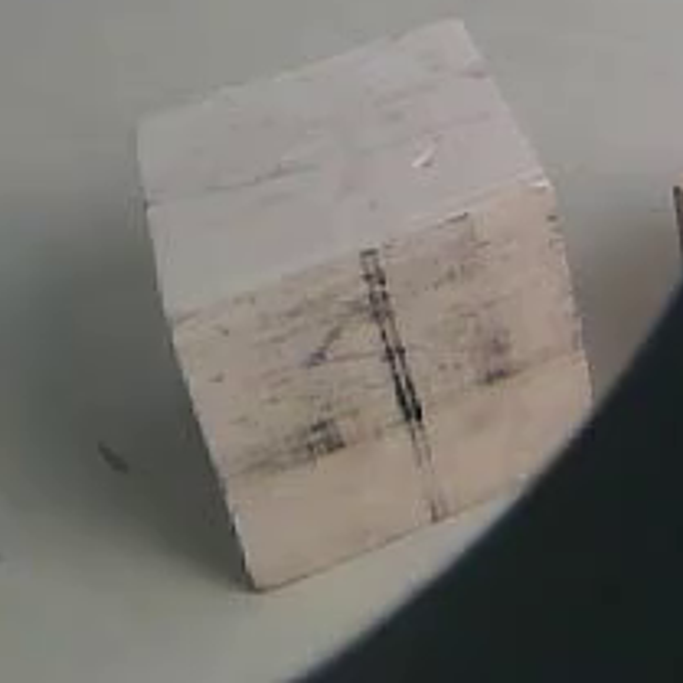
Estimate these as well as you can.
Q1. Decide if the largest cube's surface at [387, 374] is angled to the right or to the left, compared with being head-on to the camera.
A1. Right.

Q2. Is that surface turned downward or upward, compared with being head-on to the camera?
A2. Down.

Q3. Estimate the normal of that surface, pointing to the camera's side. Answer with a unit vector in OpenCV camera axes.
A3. [0.17, 0.63, -0.76]

